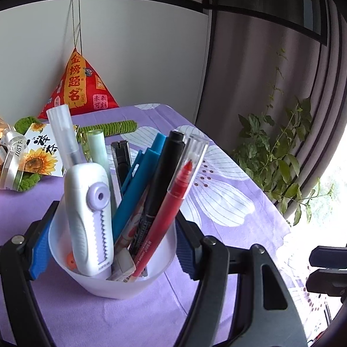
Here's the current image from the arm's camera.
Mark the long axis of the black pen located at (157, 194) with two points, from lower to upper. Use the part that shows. (131, 255) and (178, 131)
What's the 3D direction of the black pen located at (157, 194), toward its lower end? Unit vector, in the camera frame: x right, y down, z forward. x=-0.33, y=0.92, z=0.23
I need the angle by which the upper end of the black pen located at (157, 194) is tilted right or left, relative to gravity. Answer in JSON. {"direction": "right", "degrees": 6}
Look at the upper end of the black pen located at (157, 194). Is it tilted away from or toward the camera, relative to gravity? away
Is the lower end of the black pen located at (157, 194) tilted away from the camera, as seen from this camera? yes
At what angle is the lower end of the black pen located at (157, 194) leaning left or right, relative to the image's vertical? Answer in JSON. {"direction": "left", "degrees": 21}
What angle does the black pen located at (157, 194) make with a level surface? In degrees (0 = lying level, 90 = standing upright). 60 degrees
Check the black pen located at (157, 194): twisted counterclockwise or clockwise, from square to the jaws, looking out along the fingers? clockwise
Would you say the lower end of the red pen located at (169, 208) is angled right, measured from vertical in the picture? no
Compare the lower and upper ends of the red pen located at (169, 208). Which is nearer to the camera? the upper end
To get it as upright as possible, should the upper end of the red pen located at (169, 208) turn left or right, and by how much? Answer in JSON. {"turn": "left", "degrees": 3}
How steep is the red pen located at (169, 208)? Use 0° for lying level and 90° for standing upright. 61 degrees
